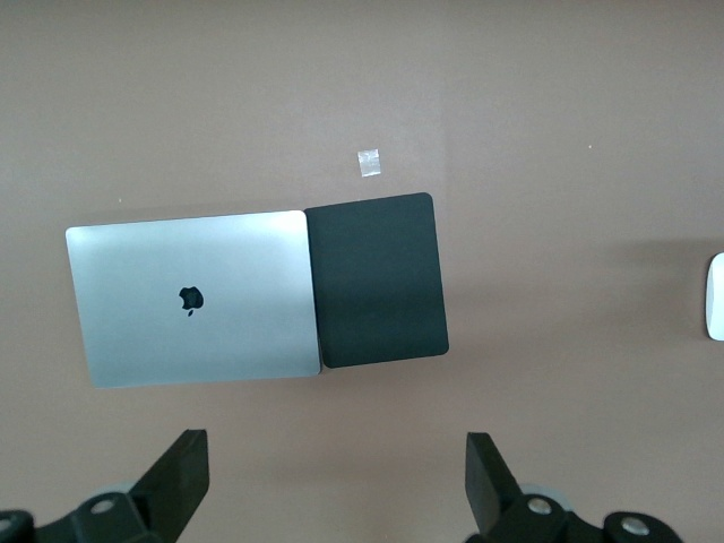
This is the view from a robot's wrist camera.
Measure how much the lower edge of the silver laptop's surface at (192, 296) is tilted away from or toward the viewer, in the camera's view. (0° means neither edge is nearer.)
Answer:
Away from the viewer by 12 degrees.
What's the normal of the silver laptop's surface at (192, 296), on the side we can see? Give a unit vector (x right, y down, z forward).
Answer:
[-0.03, 0.13, -0.99]
